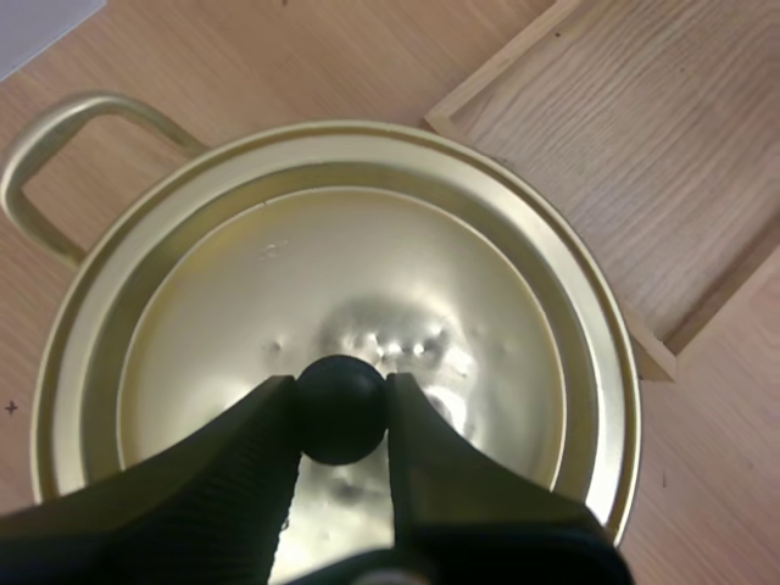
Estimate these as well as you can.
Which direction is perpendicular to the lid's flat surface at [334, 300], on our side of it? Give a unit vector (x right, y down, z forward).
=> [0.07, -0.07, -1.00]
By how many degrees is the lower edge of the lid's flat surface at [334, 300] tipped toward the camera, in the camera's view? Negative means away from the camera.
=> 3
